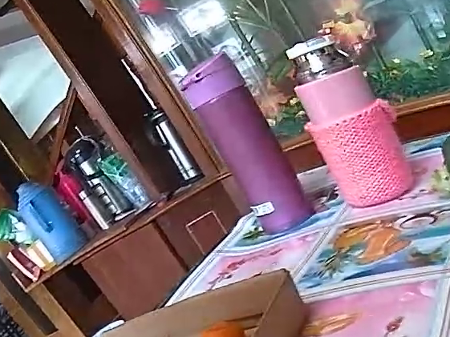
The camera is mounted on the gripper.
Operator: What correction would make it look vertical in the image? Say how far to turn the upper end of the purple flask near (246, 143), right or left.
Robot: Turn it right by 30 degrees
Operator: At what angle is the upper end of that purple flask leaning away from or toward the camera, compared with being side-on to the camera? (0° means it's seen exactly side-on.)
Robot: Toward the camera by 3 degrees
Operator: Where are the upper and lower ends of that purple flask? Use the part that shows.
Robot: (198, 62) and (293, 227)
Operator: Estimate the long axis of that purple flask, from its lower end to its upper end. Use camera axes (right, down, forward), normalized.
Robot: [-0.48, -0.87, -0.08]
